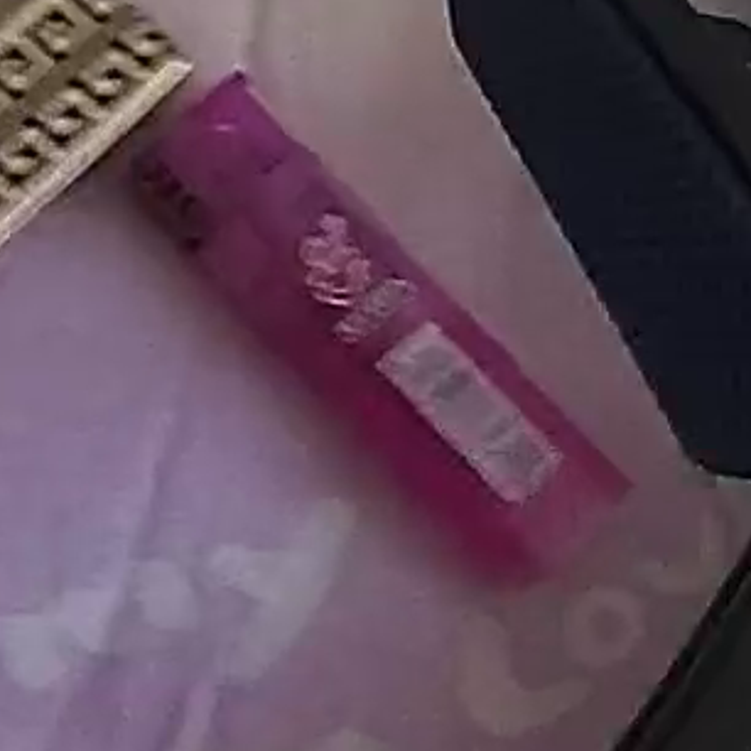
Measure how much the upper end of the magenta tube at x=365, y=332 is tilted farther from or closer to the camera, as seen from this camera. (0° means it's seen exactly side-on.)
7° closer to the camera.
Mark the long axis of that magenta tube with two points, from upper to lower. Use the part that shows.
x=163, y=112 and x=568, y=544
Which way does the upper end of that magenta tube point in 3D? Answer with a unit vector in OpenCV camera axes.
x=-0.66, y=-0.74, z=-0.15
